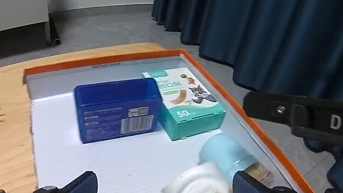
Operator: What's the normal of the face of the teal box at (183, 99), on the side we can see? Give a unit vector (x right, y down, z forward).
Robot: (0.18, -0.78, -0.60)
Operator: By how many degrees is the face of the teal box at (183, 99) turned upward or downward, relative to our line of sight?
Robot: up by 52 deg
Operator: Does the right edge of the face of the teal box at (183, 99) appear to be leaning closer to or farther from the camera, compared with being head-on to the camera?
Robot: farther
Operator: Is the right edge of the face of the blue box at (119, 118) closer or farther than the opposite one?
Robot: farther
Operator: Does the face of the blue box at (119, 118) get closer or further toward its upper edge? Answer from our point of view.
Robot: closer
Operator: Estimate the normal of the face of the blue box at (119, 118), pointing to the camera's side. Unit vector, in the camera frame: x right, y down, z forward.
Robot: (0.35, 0.66, -0.66)
